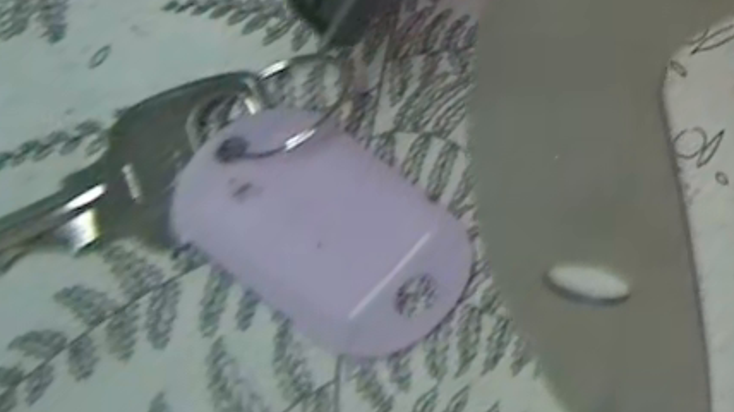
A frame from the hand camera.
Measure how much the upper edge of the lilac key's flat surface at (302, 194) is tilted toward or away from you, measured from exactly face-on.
away by 21°
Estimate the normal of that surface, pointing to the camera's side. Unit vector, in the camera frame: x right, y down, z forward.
(0.12, -0.35, -0.93)
